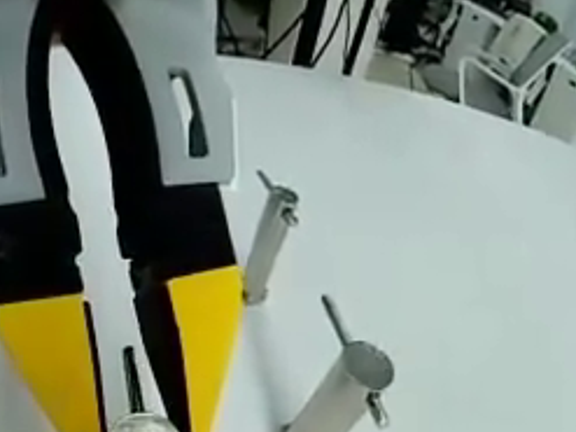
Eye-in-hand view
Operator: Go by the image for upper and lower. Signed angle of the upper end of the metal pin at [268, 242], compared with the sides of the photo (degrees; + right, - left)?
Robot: 19
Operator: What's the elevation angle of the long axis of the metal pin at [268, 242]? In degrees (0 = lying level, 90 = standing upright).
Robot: 89 deg
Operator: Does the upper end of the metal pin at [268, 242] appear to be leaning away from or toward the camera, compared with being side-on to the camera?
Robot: toward the camera
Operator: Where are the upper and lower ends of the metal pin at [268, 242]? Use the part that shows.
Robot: [289, 181] and [246, 304]
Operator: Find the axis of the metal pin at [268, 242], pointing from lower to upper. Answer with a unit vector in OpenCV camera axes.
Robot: [0.29, -0.78, -0.56]
